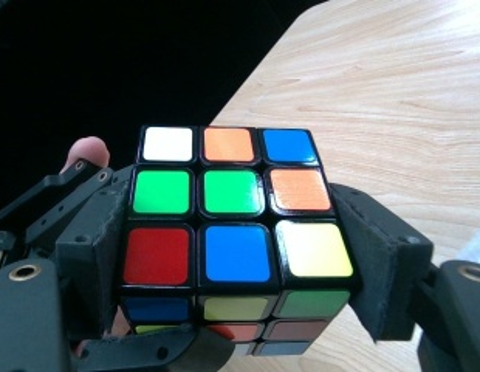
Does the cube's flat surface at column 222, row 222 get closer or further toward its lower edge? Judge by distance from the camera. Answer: closer
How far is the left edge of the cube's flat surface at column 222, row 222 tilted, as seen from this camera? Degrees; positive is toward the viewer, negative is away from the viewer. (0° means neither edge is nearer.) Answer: 8
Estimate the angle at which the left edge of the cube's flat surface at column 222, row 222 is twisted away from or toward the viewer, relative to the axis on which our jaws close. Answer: toward by 3 deg
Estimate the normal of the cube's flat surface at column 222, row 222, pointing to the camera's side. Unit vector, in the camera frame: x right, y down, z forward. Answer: x=0.15, y=-0.63, z=-0.76
